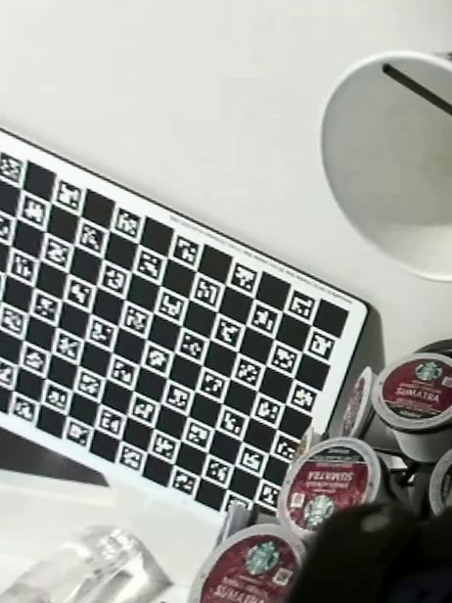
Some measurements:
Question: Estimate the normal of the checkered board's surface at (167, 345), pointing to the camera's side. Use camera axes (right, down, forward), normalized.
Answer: (-0.56, 0.21, -0.80)

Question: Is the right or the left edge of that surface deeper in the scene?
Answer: The left edge

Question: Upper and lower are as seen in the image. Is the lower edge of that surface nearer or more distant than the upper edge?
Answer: More distant

